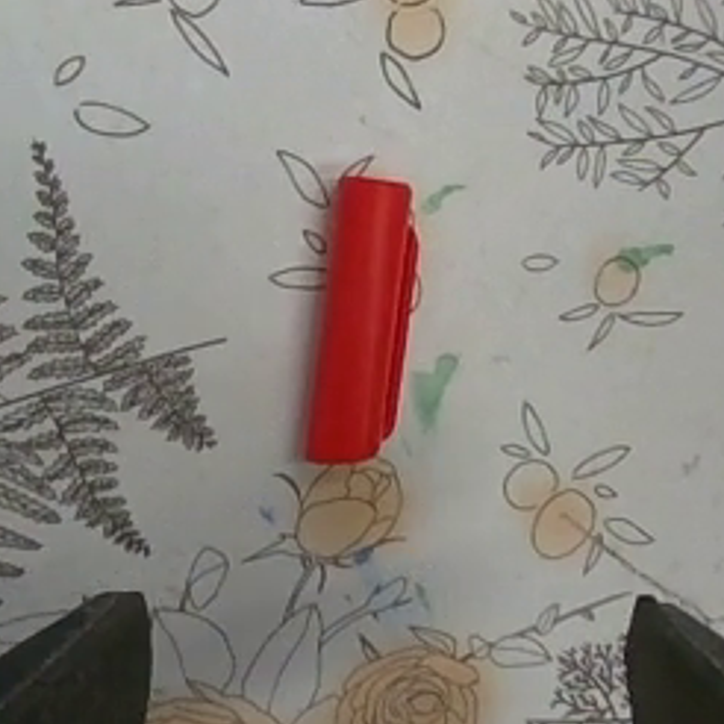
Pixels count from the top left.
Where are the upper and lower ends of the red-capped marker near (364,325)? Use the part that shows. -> (384,180) and (345,467)
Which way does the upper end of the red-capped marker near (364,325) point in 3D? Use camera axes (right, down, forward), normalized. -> x=0.14, y=-0.99, z=-0.09
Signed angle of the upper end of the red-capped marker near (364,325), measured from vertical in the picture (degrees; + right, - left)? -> 8
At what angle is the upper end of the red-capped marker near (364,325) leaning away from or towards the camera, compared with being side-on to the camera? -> 3° towards
